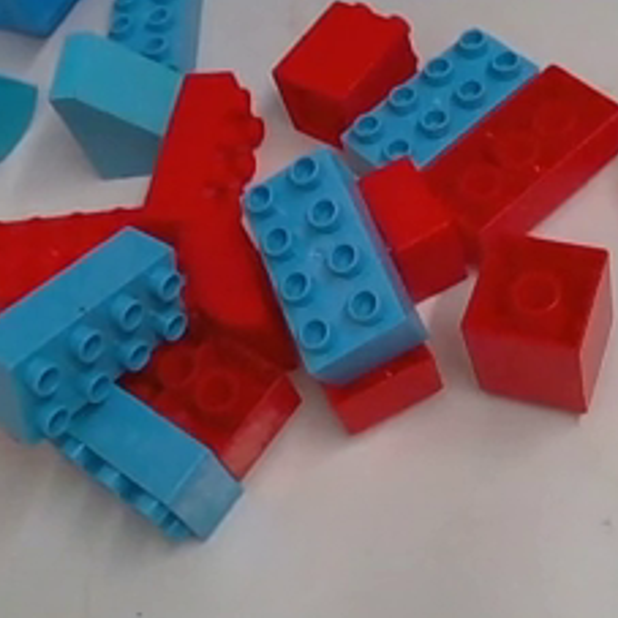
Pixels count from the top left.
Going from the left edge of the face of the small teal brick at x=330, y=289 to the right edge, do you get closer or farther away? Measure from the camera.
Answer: Closer.
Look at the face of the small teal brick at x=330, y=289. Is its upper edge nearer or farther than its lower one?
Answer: Farther.
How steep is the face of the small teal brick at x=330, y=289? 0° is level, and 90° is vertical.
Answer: 14°.
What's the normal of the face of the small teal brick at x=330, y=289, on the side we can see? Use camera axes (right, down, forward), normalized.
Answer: x=-0.42, y=-0.32, z=-0.85
